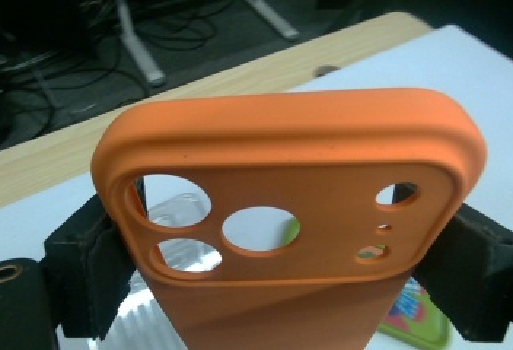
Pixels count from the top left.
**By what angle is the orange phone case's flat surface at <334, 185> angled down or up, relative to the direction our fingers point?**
22° down.

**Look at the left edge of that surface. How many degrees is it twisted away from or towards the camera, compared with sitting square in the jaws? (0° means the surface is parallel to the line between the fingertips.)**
1° away from the camera.

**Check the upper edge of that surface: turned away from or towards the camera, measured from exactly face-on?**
Towards the camera.

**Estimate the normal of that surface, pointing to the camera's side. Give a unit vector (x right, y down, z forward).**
x=0.03, y=0.66, z=-0.75

